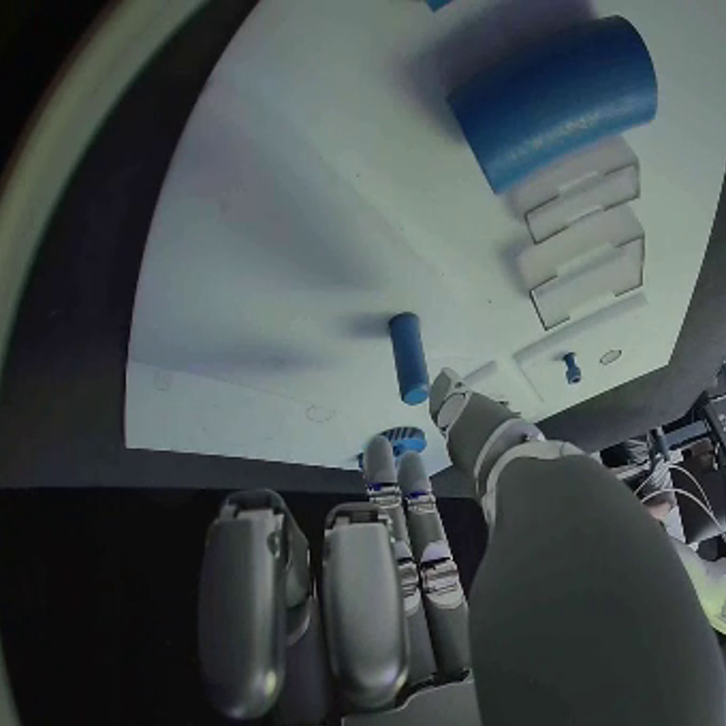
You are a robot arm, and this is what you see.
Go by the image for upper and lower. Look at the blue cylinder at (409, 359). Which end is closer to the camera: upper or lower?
lower
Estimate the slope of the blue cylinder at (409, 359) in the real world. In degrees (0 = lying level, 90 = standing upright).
88 degrees
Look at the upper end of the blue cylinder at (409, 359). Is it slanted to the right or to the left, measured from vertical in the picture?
left
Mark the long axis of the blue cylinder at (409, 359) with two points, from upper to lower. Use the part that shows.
(402, 313) and (418, 403)
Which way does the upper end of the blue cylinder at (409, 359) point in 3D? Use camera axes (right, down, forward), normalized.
(-0.12, -0.80, 0.58)
